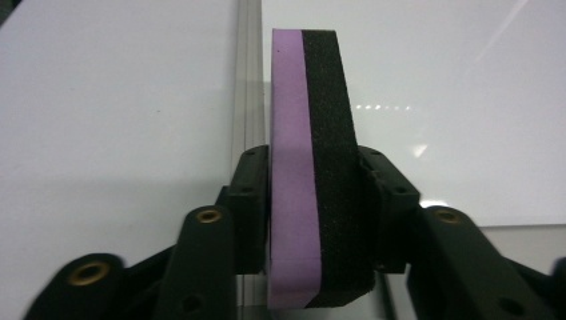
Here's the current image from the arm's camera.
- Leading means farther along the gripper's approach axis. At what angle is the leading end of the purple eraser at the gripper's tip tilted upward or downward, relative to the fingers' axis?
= 46° upward.
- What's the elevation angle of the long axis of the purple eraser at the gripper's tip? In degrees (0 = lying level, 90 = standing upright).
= 6°.
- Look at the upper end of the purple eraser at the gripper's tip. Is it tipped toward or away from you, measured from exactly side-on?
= Away from me.
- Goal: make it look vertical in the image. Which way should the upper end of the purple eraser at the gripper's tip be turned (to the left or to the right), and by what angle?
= Turn it 1° to the right.
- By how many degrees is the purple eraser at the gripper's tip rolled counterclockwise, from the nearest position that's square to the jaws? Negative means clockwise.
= 0
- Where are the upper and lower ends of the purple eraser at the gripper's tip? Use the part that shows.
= (x=292, y=29) and (x=295, y=308)
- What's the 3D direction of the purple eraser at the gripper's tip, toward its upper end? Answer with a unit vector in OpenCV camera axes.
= x=0.01, y=-0.90, z=0.44
